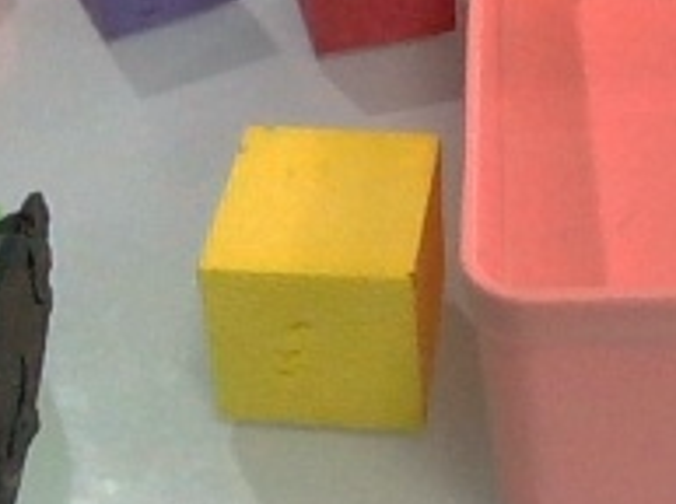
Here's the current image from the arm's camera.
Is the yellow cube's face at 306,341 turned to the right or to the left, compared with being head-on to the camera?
Left
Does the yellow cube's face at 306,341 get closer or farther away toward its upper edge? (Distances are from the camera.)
Closer
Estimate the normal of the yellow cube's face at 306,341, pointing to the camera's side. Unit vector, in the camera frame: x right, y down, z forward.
x=-0.19, y=0.69, z=-0.70
